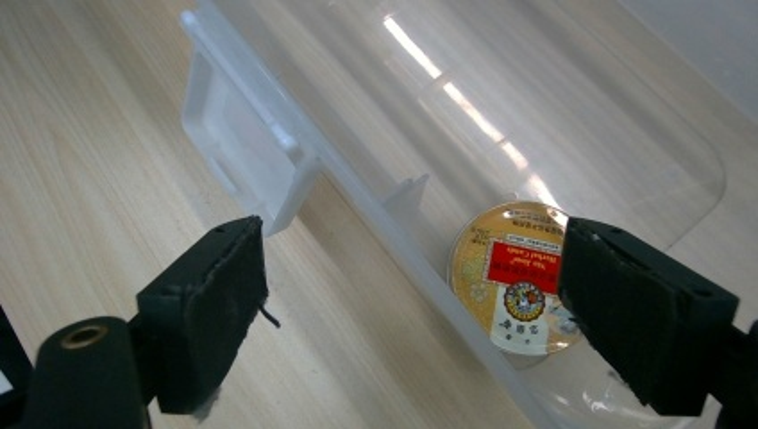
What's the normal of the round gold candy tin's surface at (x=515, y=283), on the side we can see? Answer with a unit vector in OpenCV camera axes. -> [-0.04, -0.21, -0.98]
